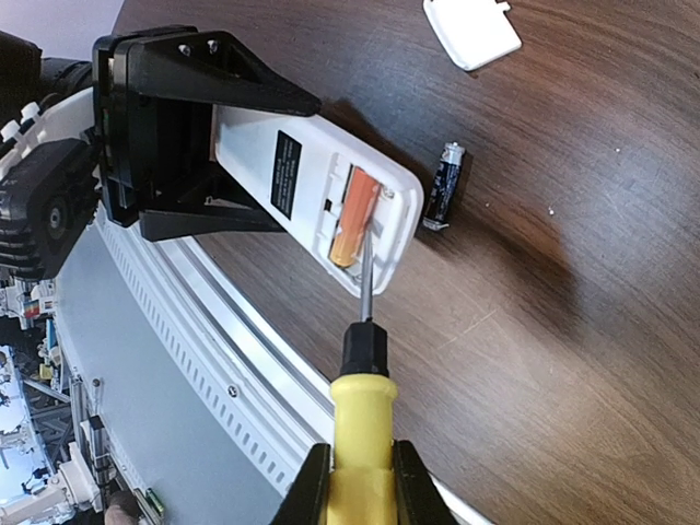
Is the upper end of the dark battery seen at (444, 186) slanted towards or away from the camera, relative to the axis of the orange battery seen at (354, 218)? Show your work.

Ends: upper (456, 142); lower (431, 229)
Axis, lower to upper (right, down, forward): [0.24, -0.94, -0.25]
Other ends: upper (369, 170); lower (340, 267)
Other axis, lower to upper: [0.24, -0.74, -0.63]
Result: away

